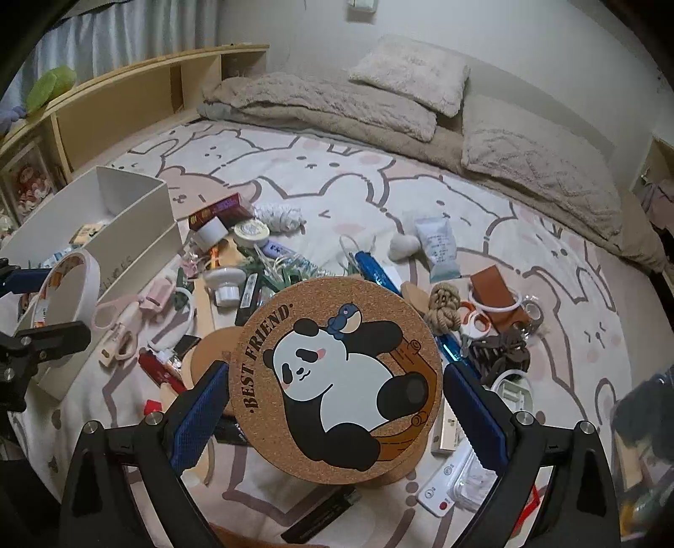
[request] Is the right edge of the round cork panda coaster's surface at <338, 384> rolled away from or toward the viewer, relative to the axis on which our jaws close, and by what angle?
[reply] away by 3 deg
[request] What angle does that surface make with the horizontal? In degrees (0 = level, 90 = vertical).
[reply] 23 deg
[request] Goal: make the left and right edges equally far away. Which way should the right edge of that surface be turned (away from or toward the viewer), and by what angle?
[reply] turn it toward the viewer by 3 deg
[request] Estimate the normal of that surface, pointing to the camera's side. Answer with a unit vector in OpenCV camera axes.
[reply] (0.04, -0.34, -0.94)
